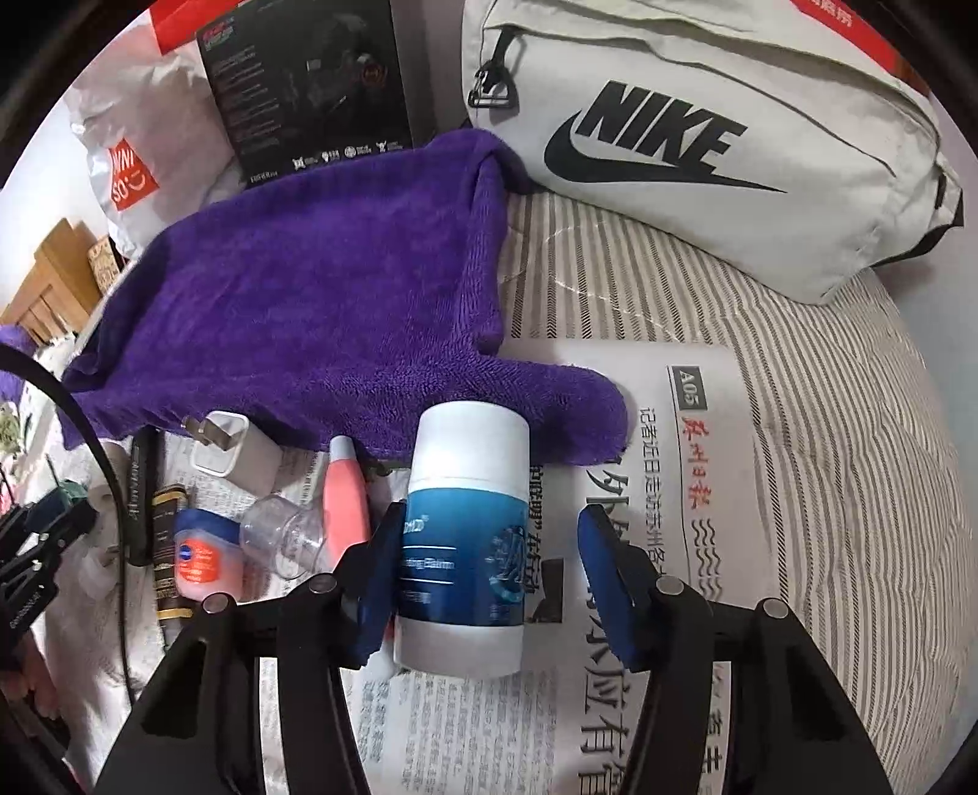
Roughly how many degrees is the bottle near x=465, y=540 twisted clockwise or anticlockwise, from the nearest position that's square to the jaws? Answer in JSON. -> {"direction": "clockwise", "degrees": 1}
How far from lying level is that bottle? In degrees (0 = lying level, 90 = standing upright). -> 2°
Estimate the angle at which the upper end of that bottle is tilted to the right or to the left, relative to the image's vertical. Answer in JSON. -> {"direction": "right", "degrees": 2}
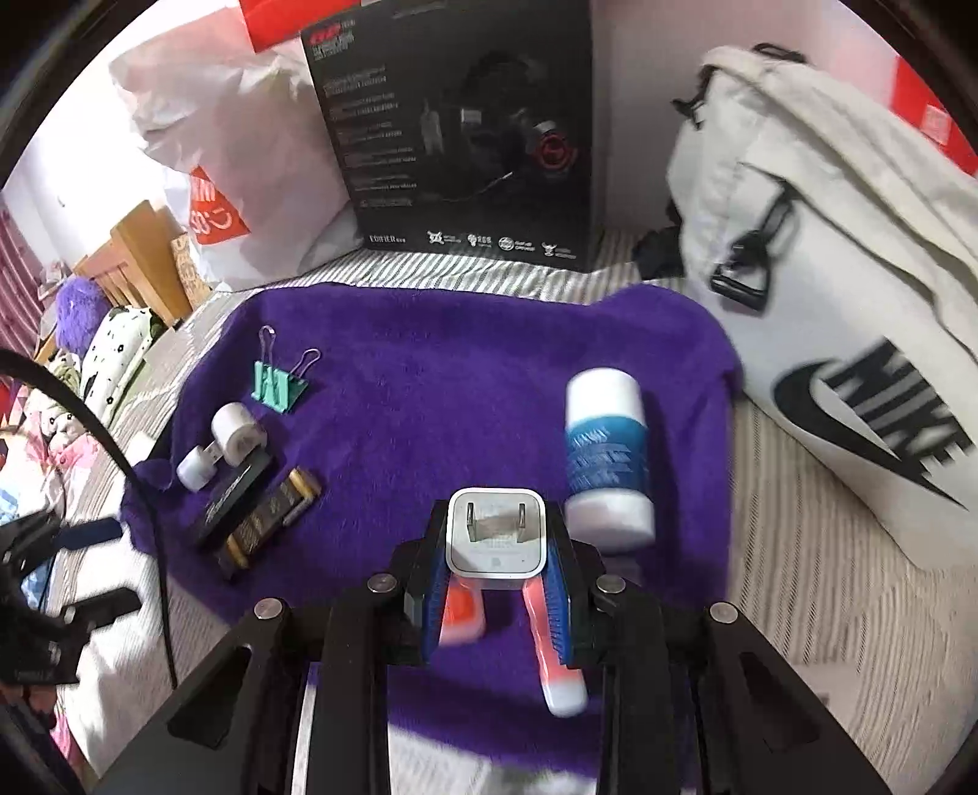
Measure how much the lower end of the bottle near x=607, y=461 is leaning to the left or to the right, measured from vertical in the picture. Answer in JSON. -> {"direction": "none", "degrees": 0}
